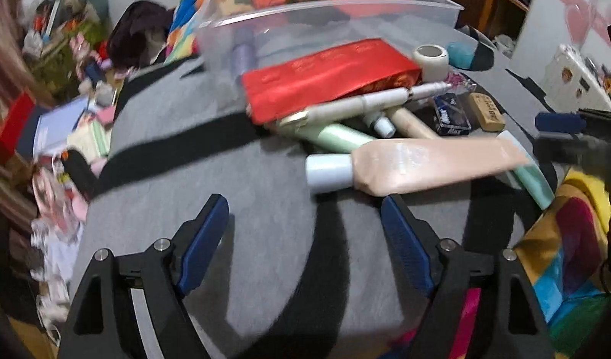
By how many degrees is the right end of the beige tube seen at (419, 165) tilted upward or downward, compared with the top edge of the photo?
6° upward

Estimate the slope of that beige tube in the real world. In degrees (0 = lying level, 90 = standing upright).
5°

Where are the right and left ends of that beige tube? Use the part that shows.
(529, 150) and (306, 172)

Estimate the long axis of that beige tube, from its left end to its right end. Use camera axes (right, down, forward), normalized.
(0.99, -0.04, -0.13)

